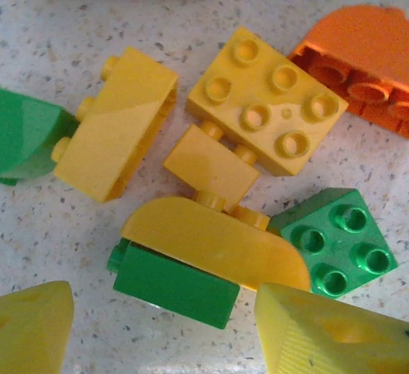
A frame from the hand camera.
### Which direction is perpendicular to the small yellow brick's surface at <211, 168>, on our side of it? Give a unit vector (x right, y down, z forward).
[0.09, 0.04, -0.99]

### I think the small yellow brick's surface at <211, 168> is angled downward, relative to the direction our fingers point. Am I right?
No

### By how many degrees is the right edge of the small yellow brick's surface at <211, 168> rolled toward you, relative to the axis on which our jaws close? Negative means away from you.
2

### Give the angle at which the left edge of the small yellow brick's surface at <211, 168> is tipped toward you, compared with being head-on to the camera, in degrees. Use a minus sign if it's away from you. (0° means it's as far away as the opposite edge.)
7

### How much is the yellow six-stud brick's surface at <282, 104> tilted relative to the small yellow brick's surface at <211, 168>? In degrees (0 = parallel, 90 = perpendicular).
2°

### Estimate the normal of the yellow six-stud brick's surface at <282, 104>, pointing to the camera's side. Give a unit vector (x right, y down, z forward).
[0.06, 0.06, -1.00]

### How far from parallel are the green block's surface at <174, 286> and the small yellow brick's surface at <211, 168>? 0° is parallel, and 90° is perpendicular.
1°

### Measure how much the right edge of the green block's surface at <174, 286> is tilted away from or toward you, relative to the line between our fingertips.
1° toward me

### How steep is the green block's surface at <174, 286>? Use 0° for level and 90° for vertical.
0°

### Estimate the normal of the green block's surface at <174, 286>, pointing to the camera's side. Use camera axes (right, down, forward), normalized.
[0.11, 0.03, -0.99]

